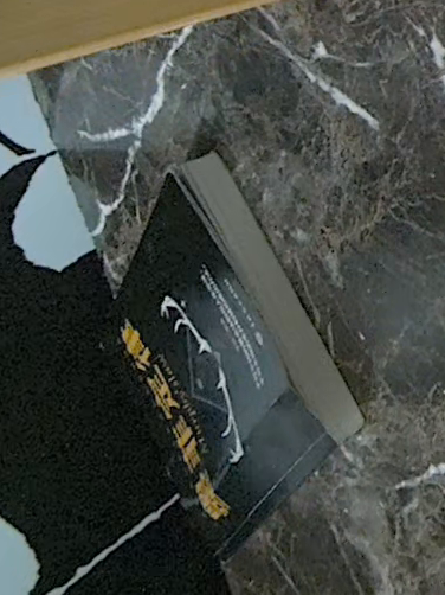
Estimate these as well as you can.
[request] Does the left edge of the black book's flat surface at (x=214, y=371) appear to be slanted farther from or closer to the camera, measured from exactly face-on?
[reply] farther
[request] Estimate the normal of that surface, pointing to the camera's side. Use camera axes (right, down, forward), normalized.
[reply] (-0.86, 0.42, -0.30)
